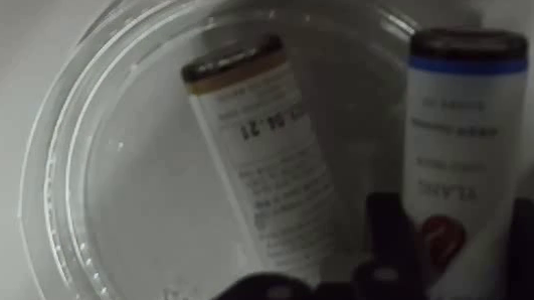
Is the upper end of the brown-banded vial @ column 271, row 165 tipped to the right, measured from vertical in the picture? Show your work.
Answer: Ends: upper column 229, row 46; lower column 312, row 284
Result: No
